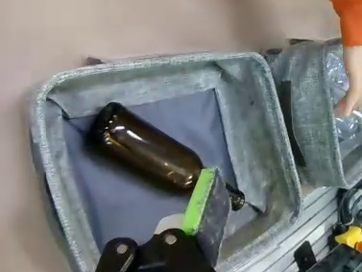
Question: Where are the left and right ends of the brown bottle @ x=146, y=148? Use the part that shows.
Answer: x=97, y=117 and x=198, y=177

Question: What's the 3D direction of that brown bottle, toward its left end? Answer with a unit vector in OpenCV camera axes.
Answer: [-0.76, -0.47, -0.46]

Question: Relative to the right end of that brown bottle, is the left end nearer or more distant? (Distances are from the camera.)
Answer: Nearer.

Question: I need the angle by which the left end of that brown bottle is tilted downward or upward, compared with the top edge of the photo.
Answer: Up by 31 deg.

